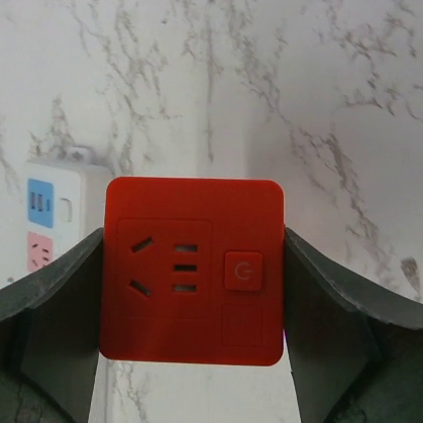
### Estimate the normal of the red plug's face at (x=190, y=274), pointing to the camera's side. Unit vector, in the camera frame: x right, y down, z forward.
(0.01, -0.04, -1.00)

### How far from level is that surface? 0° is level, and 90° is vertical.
36 degrees

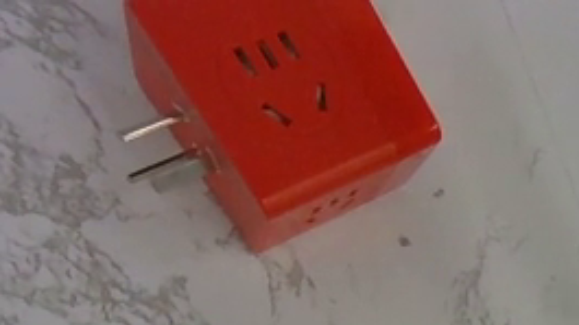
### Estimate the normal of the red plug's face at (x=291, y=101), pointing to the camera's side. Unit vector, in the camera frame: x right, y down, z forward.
(0.11, -0.24, -0.96)

